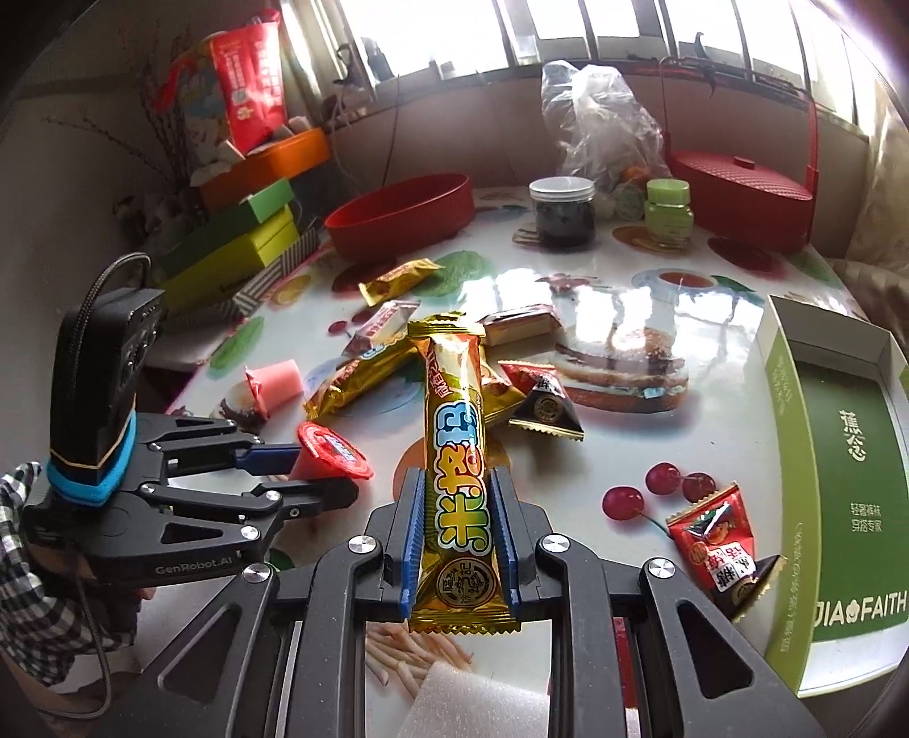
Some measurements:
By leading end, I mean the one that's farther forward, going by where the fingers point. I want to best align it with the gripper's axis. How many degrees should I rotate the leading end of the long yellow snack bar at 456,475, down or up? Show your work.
Ends: upper 452,313; lower 460,635
Axis, lower to upper (right, down, forward): (-0.02, -0.79, 0.61)
Fingers: (0.00, -0.21, 0.98)
Result: Turn it down by 41 degrees
